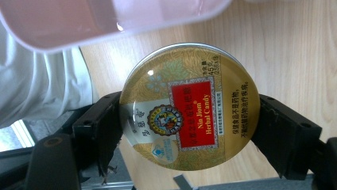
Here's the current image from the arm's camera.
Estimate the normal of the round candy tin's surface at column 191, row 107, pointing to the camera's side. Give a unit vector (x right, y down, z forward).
x=-0.01, y=0.31, z=-0.95
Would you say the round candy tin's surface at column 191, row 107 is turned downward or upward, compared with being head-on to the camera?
downward
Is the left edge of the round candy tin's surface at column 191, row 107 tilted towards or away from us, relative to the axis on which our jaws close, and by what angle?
away from us by 1°
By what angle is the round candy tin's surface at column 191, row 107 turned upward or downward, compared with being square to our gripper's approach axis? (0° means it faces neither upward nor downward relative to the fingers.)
downward by 1°
